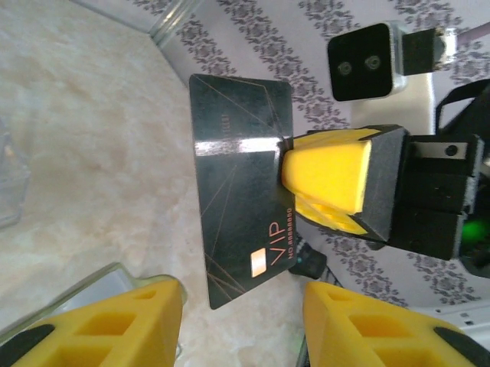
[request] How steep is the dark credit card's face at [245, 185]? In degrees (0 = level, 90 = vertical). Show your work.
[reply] Normal (right, down, forward): (0.69, 0.07, -0.72)
Up: (0.74, -0.56, -0.38)
Result: 42 degrees
